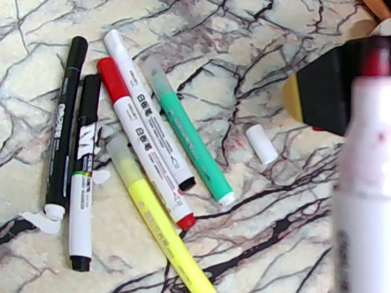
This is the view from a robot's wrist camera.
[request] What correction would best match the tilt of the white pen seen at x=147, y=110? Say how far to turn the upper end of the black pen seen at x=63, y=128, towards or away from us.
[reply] Turn it towards us by 2°.
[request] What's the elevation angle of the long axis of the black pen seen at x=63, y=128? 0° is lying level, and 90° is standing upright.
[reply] 0°.
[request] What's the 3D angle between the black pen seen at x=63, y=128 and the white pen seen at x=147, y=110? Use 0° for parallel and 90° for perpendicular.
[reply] 31°.
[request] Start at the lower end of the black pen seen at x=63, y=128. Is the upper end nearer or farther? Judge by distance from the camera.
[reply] Farther.
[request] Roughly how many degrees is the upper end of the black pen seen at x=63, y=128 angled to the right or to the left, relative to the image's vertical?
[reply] To the right by 8°.
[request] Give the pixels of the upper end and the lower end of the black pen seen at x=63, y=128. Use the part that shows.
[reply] x=80, y=36 and x=56, y=220
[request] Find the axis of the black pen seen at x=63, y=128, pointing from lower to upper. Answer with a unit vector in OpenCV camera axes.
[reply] [-0.02, -0.90, 0.44]
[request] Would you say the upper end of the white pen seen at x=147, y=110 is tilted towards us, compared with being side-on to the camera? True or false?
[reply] False.
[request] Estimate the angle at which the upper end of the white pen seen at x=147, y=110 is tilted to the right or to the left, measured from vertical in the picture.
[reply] To the left by 27°.
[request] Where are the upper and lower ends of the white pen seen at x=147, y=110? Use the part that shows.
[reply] x=110, y=30 and x=191, y=187
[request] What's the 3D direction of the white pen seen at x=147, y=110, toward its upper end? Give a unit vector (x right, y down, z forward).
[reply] [-0.51, -0.83, 0.25]
